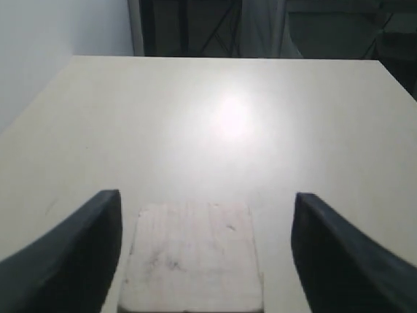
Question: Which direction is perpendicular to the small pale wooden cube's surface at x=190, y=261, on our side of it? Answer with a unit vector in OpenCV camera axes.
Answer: x=-0.01, y=-0.81, z=-0.59

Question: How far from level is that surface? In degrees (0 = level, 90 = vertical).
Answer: 2 deg.

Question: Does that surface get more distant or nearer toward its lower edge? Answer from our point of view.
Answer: Nearer.

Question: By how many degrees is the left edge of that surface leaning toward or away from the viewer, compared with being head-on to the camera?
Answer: 3 deg away.

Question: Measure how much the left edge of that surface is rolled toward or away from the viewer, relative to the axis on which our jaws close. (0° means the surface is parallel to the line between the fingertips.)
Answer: 1 deg away.

